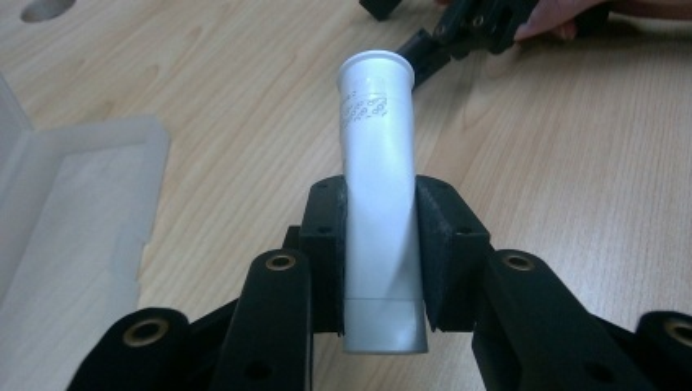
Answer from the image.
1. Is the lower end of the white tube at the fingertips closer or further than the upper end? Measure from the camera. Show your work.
Ends: lower (389, 353); upper (371, 50)
Axis, upper to lower (right, down, forward): [0.02, 0.94, -0.35]
Result: closer
